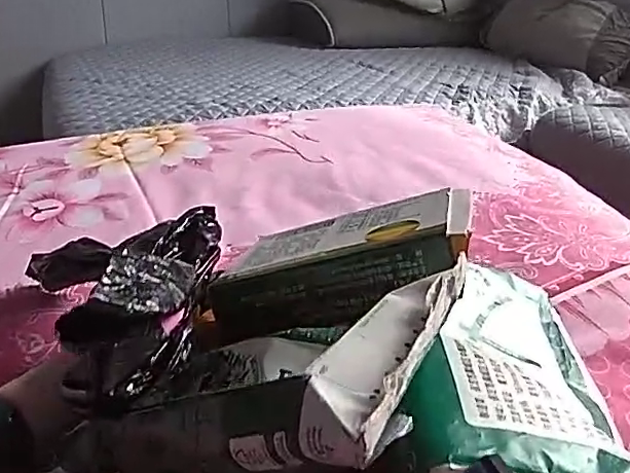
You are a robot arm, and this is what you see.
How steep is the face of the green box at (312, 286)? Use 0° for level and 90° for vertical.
63°.
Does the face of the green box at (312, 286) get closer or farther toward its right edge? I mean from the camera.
Closer.
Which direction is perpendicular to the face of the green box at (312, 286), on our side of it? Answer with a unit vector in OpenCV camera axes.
x=-0.34, y=-0.03, z=-0.94
